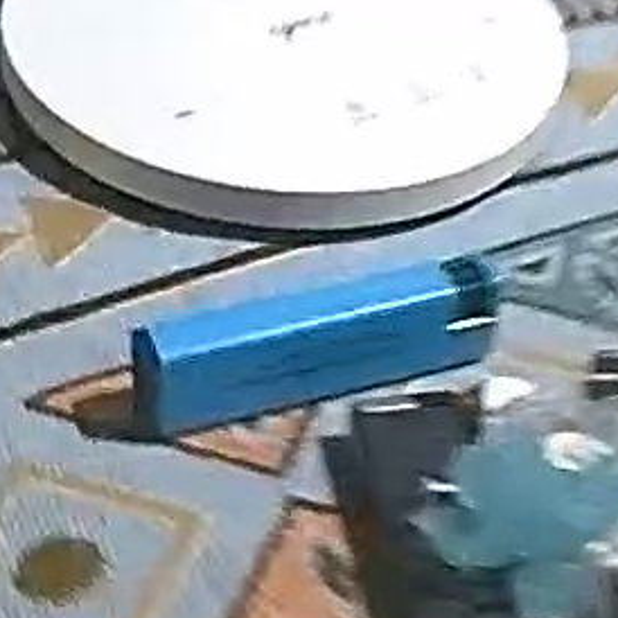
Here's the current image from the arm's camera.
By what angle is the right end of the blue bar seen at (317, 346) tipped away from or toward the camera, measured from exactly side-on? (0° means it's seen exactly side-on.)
20° away
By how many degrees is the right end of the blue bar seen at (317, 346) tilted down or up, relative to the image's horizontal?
14° up
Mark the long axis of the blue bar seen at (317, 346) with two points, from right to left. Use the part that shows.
(505, 300) and (129, 392)
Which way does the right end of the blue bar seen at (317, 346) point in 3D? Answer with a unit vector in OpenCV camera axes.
x=0.92, y=-0.22, z=0.34
